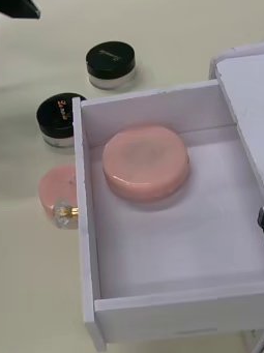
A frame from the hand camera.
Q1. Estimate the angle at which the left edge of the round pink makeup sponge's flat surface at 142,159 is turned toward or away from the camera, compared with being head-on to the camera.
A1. away from the camera by 4°

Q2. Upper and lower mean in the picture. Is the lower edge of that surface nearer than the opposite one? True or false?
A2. true

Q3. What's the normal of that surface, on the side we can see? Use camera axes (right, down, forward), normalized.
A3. [-0.07, -0.61, -0.79]

